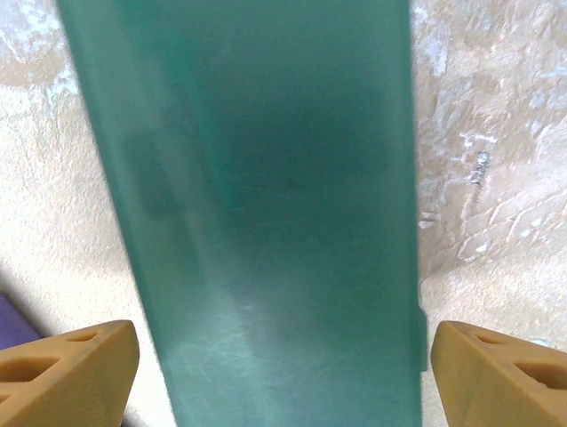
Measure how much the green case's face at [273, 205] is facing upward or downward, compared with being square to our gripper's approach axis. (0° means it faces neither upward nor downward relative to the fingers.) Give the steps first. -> Normal (right, down, forward): x=-0.04, y=0.30, z=-0.95
Fingers: x=0.01, y=-0.46, z=0.89
Result: upward by 9 degrees
